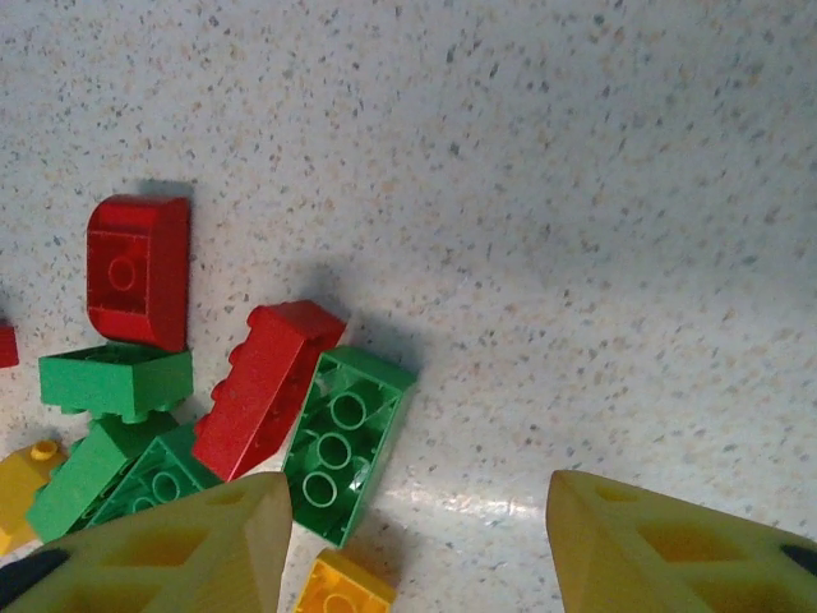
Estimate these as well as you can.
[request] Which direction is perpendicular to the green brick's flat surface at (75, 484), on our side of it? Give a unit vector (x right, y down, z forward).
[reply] x=-0.27, y=0.10, z=-0.96
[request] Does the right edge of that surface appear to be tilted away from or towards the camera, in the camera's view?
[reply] Towards
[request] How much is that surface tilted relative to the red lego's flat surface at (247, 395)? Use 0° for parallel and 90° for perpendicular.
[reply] 1 degree
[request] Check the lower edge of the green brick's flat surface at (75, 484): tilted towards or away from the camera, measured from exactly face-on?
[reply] Away
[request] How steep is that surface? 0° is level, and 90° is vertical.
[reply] 2 degrees
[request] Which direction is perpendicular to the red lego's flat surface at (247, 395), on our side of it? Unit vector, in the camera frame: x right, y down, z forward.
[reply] x=-0.28, y=0.08, z=-0.96
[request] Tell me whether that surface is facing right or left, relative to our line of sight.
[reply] Left
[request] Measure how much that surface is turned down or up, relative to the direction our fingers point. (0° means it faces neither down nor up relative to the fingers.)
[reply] Up by 21 degrees
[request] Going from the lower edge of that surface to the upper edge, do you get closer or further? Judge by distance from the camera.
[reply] Closer
